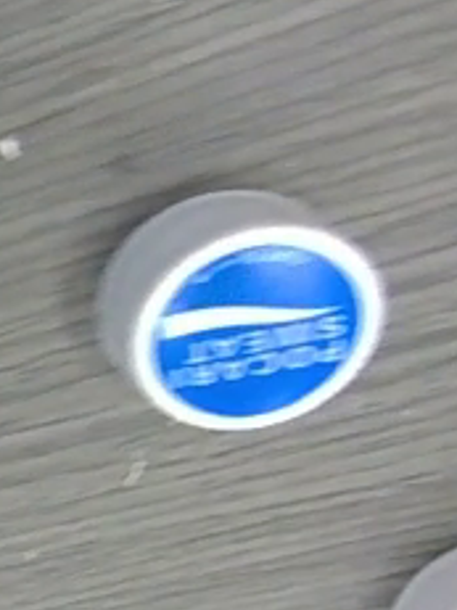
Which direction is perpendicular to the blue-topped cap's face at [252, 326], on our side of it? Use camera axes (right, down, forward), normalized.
[0.31, 0.34, -0.89]
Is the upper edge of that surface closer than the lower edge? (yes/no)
Yes
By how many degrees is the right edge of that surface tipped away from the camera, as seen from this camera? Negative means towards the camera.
20
